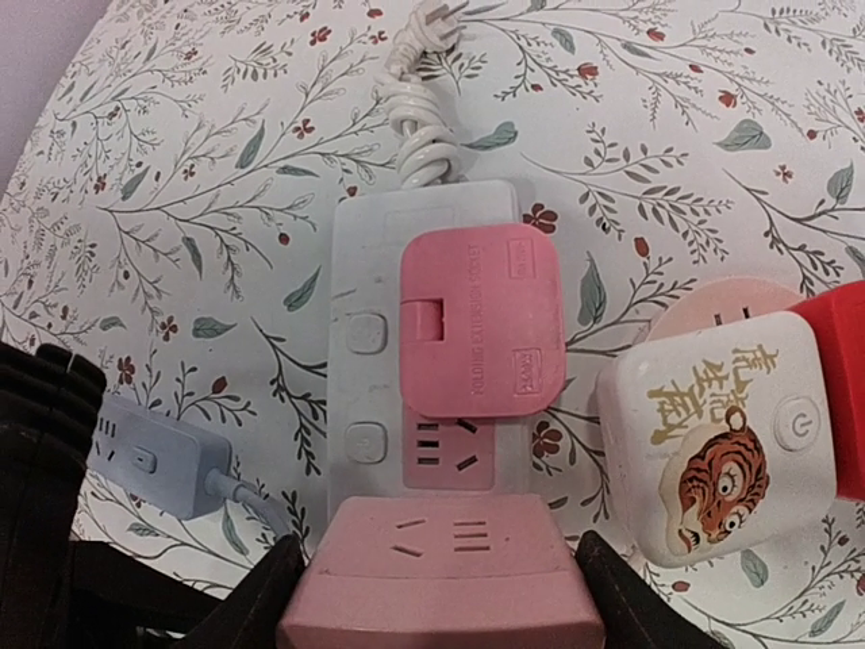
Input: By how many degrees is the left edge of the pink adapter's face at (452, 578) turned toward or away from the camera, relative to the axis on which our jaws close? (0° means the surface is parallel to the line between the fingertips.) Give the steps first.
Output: Normal (right, down, forward): (-0.04, -1.00, -0.04)
Line between the fingertips: (1.00, -0.02, -0.01)
Result: Away by 1°.
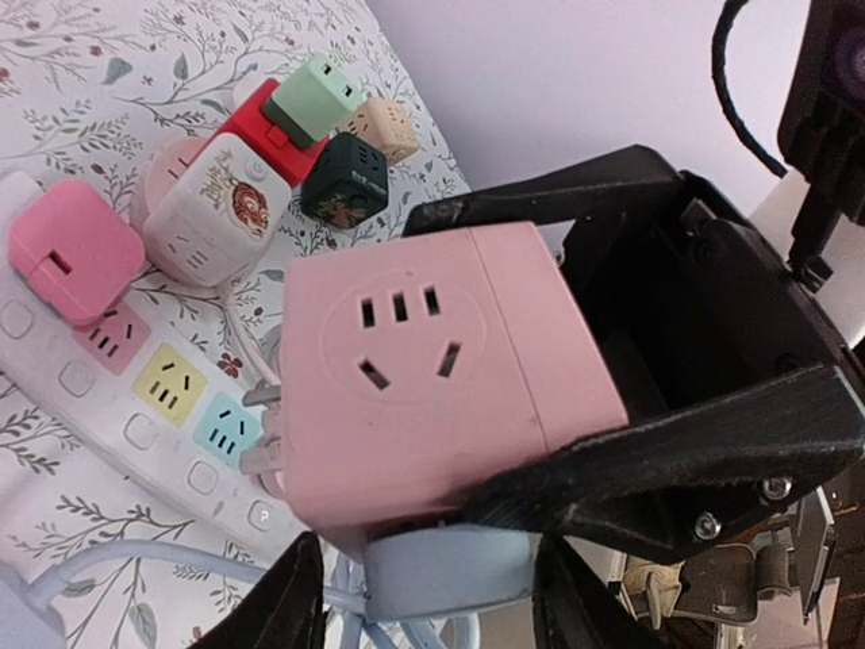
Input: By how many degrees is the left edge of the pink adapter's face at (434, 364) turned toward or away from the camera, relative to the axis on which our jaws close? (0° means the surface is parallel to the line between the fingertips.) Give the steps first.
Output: Normal (right, down, forward): (-0.04, -0.63, -0.78)
Line between the fingertips: (1.00, 0.00, 0.01)
Result: Away by 3°.
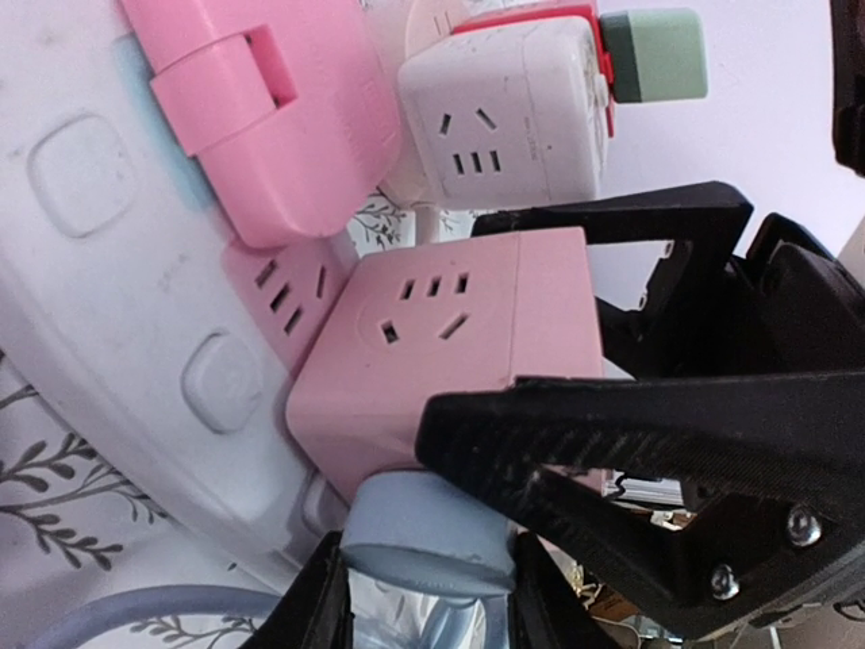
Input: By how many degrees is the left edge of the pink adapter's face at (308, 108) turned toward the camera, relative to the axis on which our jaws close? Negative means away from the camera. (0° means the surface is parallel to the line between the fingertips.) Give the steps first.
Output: Normal (right, down, forward): (0.91, -0.03, -0.41)
Line between the fingertips: (1.00, 0.00, 0.00)
Result: 65
